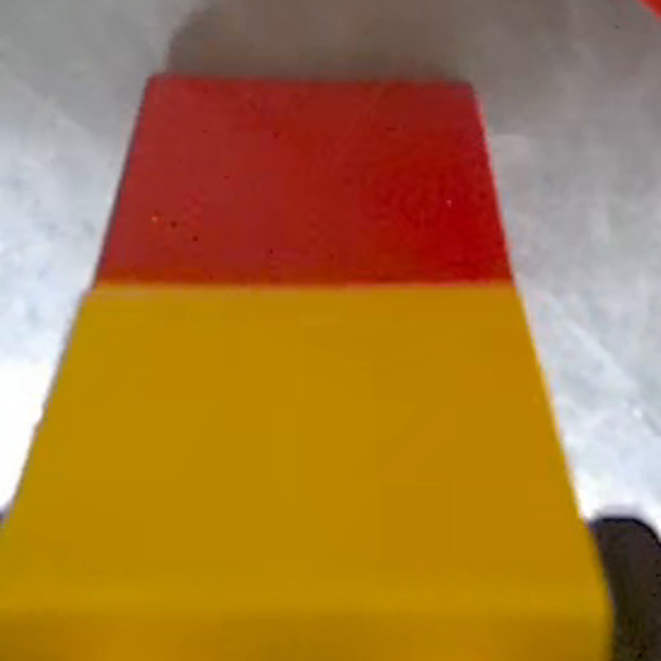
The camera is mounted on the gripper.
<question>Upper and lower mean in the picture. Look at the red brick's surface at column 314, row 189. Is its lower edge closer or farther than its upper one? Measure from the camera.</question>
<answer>closer</answer>
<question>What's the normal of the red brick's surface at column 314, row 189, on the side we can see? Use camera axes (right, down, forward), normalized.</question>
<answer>[0.01, -0.89, -0.45]</answer>
